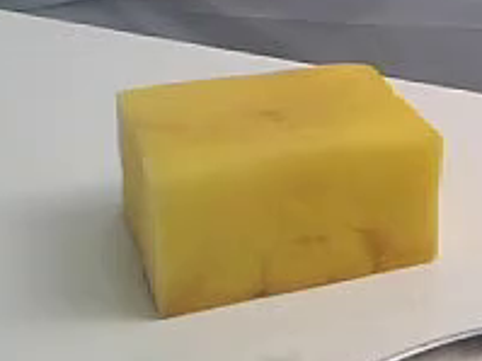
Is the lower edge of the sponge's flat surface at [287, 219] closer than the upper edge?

no

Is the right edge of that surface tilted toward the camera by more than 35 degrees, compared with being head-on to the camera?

no

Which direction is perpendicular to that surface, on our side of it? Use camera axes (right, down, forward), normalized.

[0.24, 0.41, -0.88]

